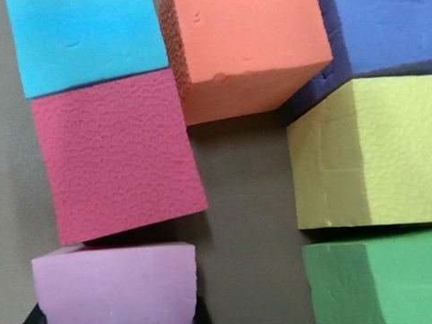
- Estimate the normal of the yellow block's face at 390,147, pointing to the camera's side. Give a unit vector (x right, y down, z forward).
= [0.18, -0.19, -0.96]
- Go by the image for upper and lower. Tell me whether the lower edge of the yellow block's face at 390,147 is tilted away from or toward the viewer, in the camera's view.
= Toward.
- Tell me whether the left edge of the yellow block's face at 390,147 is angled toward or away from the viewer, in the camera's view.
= Toward.
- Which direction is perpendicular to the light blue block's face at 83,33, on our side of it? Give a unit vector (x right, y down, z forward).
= [0.20, -0.19, -0.96]
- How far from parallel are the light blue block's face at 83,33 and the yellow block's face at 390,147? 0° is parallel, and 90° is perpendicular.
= 1 degree.
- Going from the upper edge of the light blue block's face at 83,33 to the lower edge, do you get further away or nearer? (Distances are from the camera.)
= Nearer.
